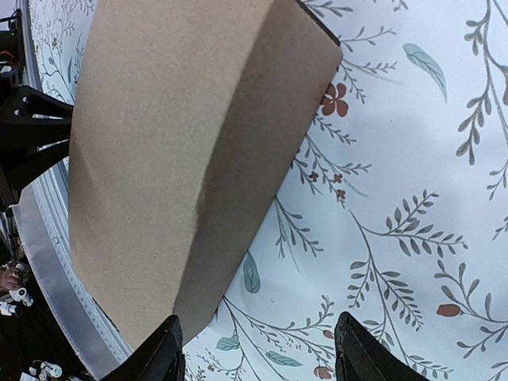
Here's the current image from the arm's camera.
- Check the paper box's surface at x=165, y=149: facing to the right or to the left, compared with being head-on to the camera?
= Left
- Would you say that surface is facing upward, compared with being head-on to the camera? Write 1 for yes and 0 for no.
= 0
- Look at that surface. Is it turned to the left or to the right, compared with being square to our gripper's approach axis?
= Left
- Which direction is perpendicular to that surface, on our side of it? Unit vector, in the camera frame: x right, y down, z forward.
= x=-0.51, y=0.23, z=-0.83
